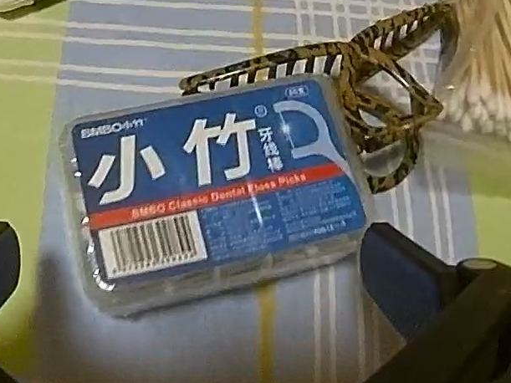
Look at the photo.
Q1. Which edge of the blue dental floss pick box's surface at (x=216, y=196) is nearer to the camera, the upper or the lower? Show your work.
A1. Normal (right, down, forward): [0.16, -0.29, -0.94]
Result: lower

